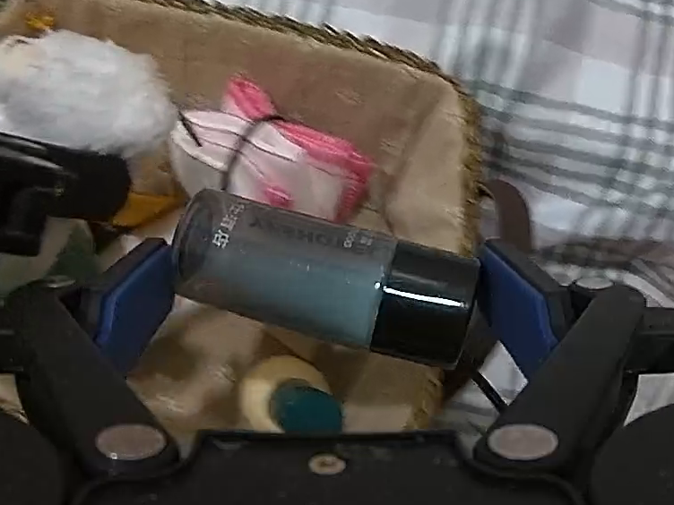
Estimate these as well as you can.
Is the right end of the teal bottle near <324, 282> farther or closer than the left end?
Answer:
closer
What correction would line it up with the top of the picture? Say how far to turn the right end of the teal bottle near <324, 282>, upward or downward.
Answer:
turn it up by 15 degrees
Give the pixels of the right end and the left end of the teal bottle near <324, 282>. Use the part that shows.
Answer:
<476, 319> and <173, 238>
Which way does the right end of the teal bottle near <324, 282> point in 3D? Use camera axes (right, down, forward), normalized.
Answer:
x=0.96, y=0.25, z=-0.13
